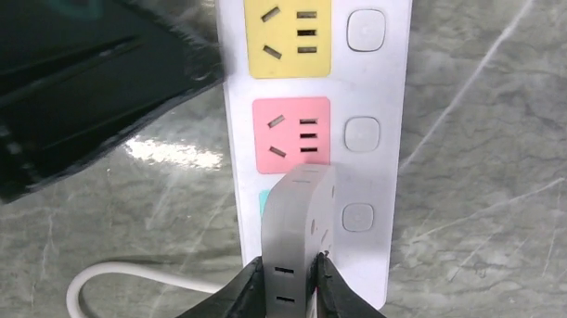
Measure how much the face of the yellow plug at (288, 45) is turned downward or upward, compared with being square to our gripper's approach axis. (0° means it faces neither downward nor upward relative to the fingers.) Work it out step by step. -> Normal (right, down, forward): x=-0.01, y=0.28, z=-0.96
Fingers: x=0.05, y=-0.65, z=0.76
Result: Upward by 24°
